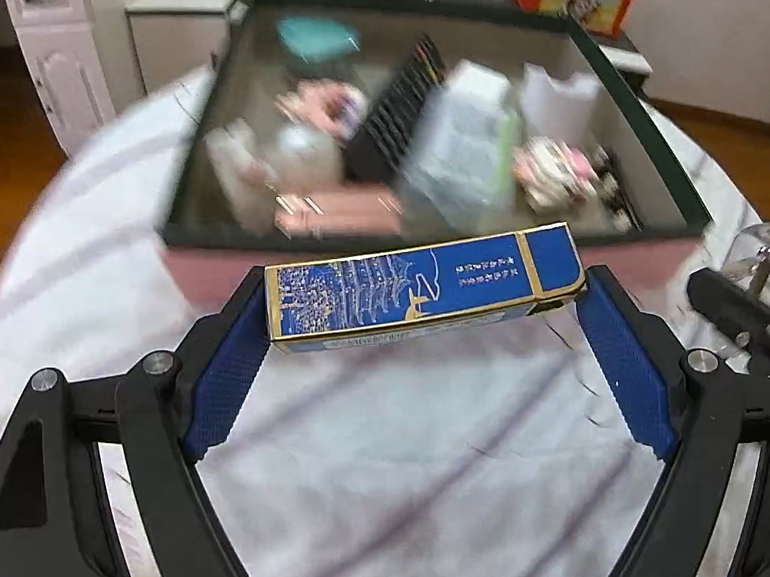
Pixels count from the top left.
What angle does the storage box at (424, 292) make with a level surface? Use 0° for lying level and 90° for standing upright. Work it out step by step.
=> Ends: right (581, 260); left (266, 312)
Axis, left to right (right, down, forward): x=0.99, y=-0.15, z=0.05
Up: x=0.11, y=-0.47, z=-0.88
Result: 8 degrees
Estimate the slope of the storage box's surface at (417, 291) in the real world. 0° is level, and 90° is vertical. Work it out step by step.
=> Normal (right, down, forward): x=-0.01, y=-0.33, z=-0.95
Up: x=0.11, y=-0.47, z=-0.88
Result: 11 degrees
